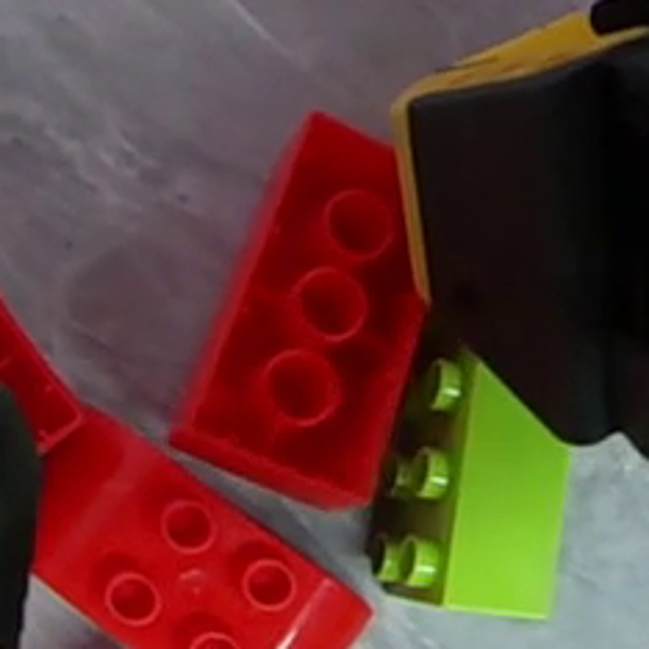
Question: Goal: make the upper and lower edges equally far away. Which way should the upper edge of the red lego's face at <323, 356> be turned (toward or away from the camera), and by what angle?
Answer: Turn it toward the camera by 7°

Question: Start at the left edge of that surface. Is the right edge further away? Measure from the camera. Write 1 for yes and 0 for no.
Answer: 1

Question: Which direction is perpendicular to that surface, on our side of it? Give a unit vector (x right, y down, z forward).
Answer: [0.26, -0.14, -0.96]

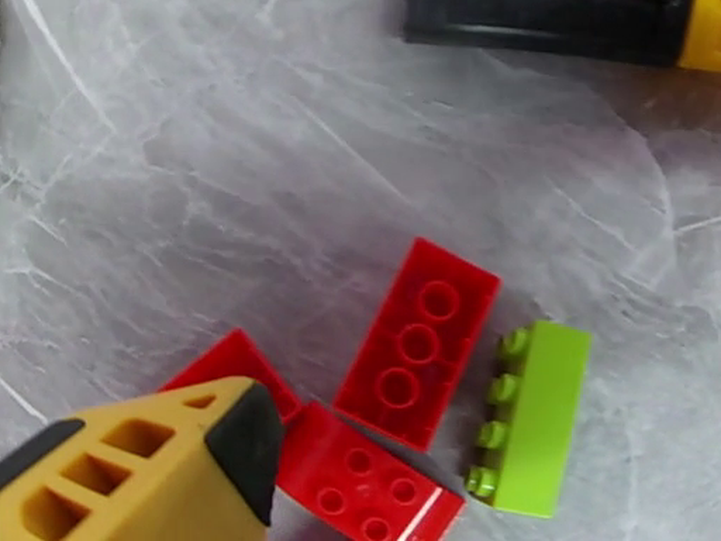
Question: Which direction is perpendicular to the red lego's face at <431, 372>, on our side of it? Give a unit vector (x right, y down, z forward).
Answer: [0.04, -0.24, -0.97]

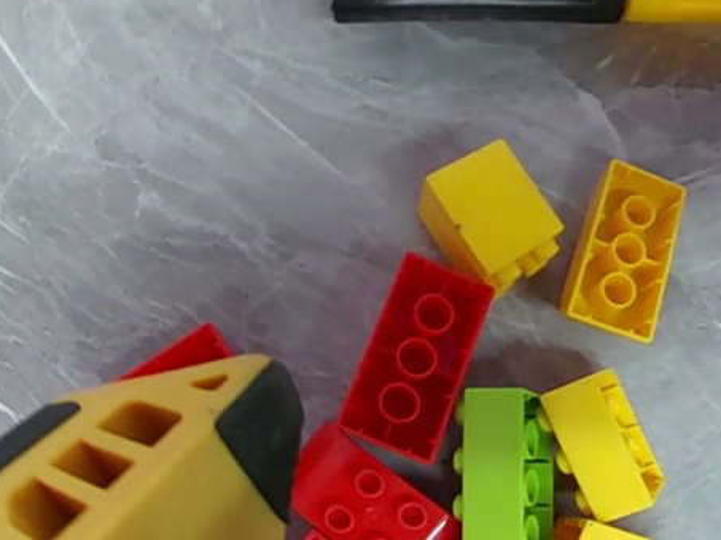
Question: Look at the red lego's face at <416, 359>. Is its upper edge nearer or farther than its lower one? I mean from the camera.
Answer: Farther

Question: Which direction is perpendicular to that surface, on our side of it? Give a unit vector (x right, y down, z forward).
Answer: [-0.07, -0.33, -0.94]

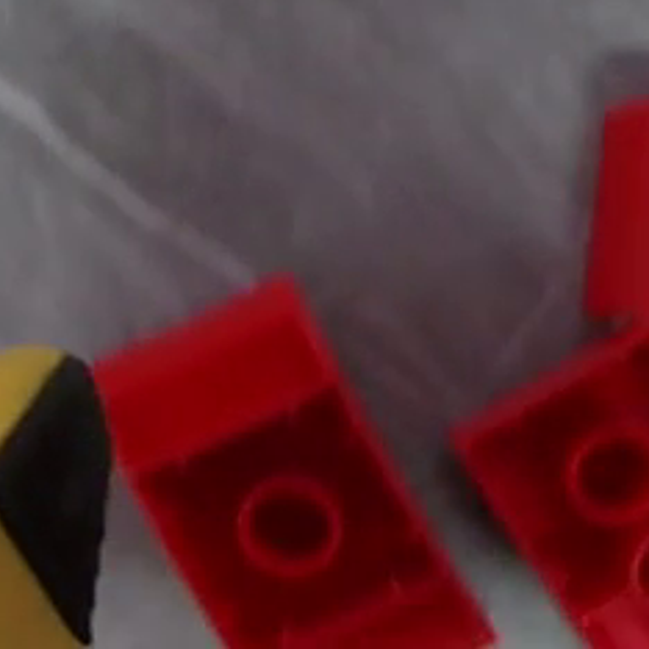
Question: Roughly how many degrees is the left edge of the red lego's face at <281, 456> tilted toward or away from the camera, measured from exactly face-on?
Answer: Away from the camera by 4°

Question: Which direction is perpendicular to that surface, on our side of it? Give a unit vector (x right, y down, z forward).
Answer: [-0.03, 0.01, -1.00]

